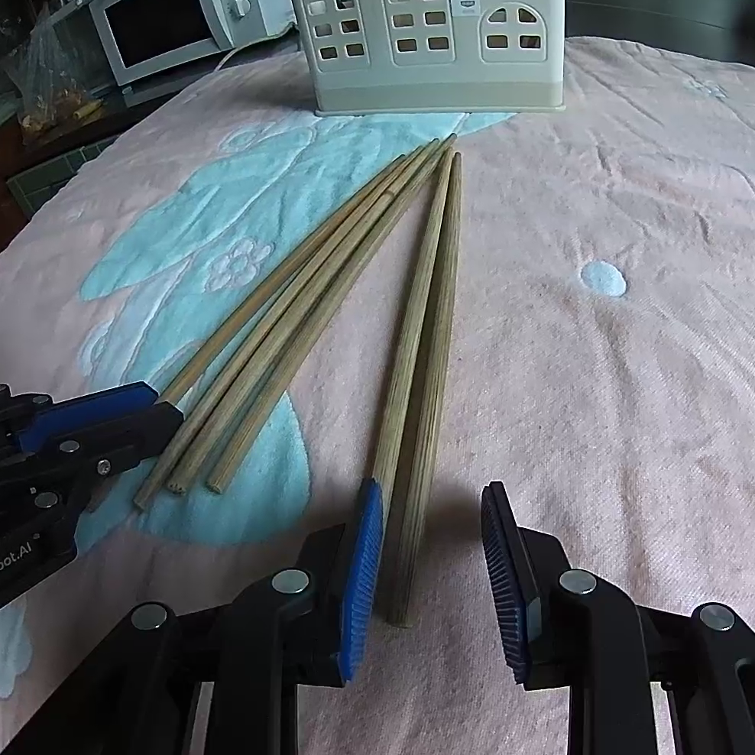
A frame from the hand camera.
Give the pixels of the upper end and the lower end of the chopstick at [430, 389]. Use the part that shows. [462, 153] and [398, 626]
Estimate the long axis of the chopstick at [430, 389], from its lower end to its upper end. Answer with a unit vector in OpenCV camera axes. (0.17, -0.82, 0.55)
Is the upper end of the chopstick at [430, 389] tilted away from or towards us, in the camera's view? away
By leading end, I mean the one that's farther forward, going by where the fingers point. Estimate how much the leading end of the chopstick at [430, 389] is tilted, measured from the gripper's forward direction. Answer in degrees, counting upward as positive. 40
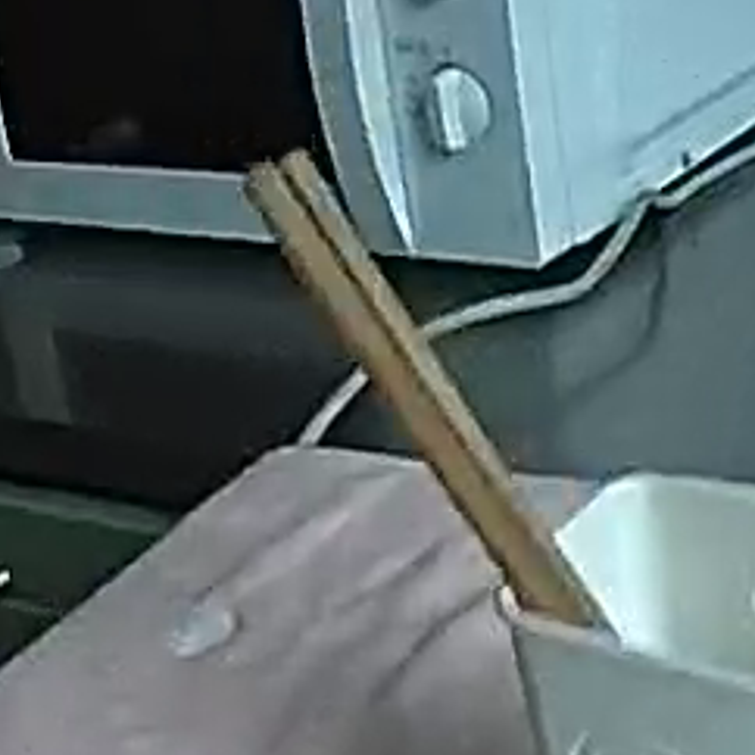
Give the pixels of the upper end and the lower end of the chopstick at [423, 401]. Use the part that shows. [268, 157] and [584, 642]
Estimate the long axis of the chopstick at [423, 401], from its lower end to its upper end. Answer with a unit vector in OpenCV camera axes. (-0.55, -0.83, -0.12)
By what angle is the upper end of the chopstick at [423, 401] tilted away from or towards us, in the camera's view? towards by 8°
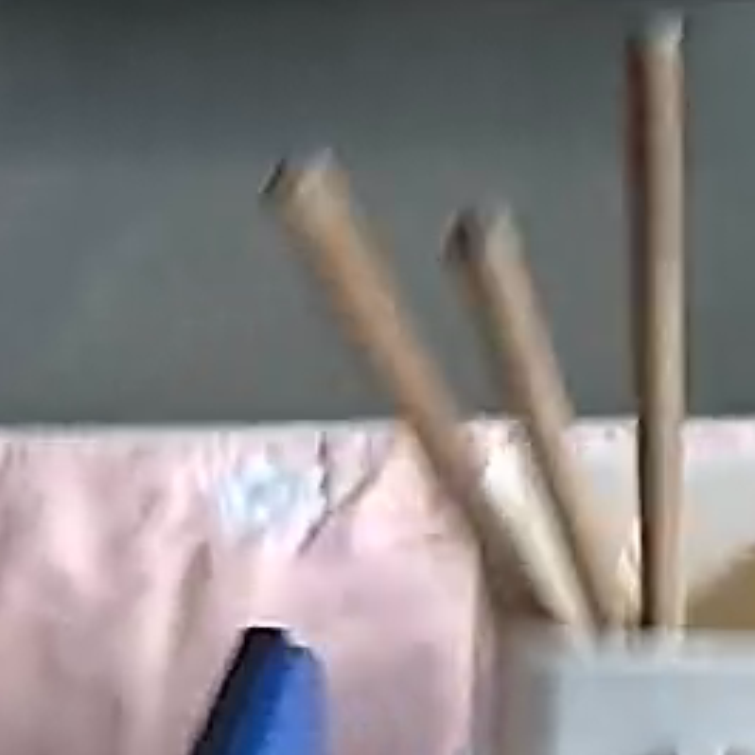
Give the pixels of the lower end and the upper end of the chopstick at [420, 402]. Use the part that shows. [553, 642] and [291, 161]
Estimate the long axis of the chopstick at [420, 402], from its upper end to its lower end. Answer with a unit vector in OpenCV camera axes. (0.39, 0.71, 0.59)
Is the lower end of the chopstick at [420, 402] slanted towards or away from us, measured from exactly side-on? away
